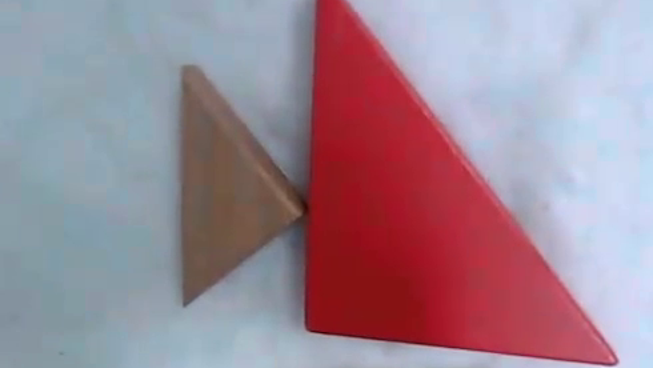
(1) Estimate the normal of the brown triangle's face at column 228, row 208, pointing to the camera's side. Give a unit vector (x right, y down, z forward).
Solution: [-0.28, 0.16, -0.95]
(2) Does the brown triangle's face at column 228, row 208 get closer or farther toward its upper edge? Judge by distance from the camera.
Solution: Closer
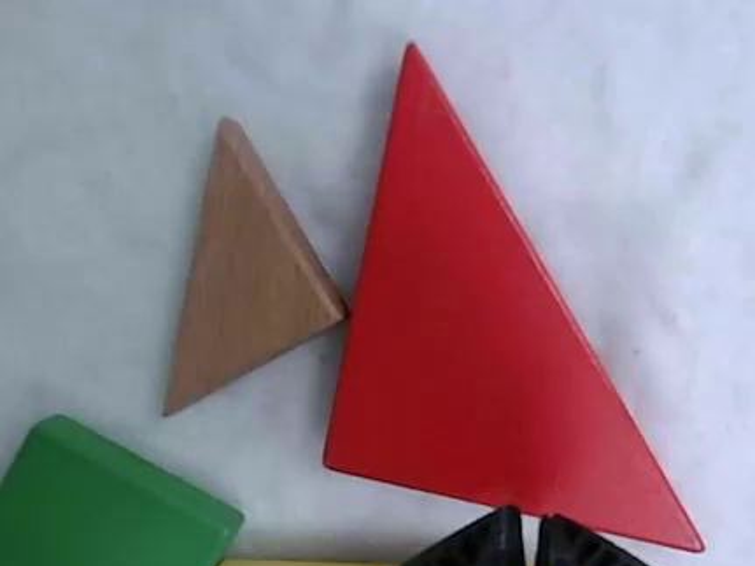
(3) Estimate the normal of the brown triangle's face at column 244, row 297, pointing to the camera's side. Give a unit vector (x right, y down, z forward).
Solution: [-0.28, 0.05, -0.96]
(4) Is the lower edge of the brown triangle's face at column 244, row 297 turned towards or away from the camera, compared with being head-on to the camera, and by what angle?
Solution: Away from the camera by 5°
